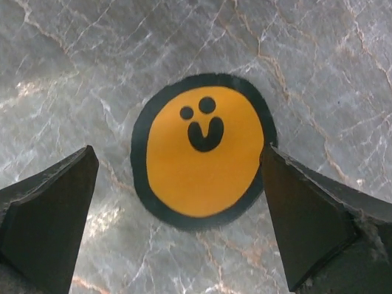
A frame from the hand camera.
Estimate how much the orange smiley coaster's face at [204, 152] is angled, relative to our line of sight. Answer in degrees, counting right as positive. 9
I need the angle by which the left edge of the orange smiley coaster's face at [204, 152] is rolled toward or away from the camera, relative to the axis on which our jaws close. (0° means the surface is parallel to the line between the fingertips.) toward by 5°
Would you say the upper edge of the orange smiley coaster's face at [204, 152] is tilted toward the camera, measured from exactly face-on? yes
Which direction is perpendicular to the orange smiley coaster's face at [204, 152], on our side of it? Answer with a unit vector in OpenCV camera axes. x=0.13, y=0.16, z=-0.98
